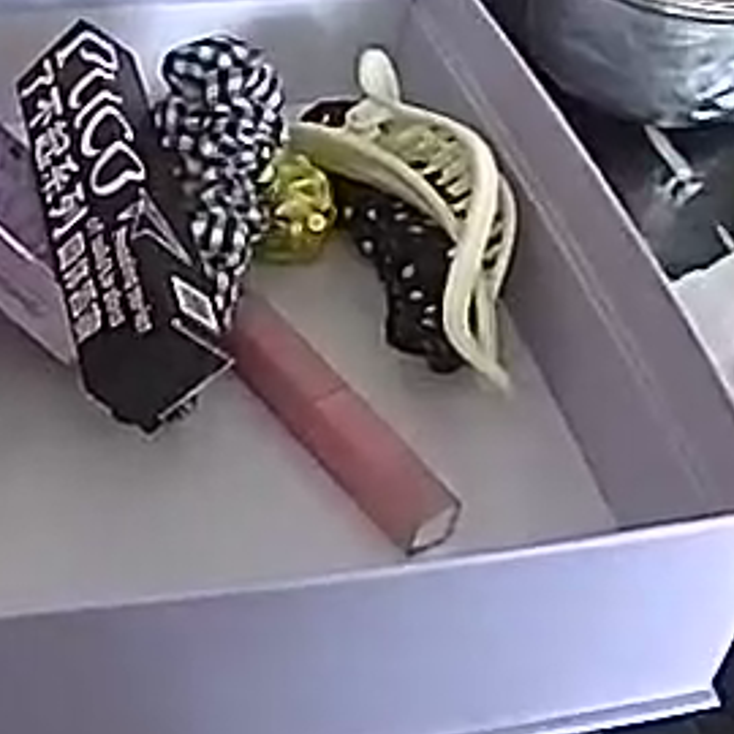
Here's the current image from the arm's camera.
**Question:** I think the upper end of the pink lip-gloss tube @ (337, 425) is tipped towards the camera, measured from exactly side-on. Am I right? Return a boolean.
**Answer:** false

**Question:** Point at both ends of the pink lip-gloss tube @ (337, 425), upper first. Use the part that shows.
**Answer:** (230, 309) and (443, 542)

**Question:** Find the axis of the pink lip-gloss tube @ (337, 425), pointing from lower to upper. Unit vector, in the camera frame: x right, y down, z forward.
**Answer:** x=-0.60, y=-0.62, z=0.51

